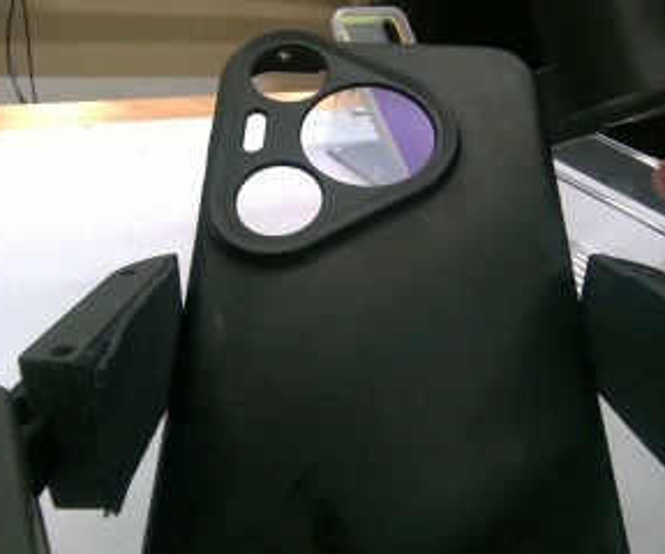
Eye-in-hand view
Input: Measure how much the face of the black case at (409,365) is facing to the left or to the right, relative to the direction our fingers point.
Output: 2° left
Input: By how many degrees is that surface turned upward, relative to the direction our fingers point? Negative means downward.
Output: 36
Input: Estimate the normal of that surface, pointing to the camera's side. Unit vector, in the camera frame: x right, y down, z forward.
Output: x=-0.02, y=-0.30, z=-0.95
